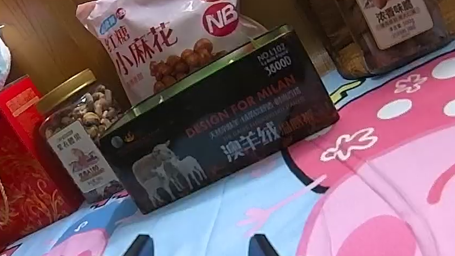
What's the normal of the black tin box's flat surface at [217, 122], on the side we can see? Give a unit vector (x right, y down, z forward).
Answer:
[-0.07, 0.30, -0.95]
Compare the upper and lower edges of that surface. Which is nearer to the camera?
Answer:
Upper
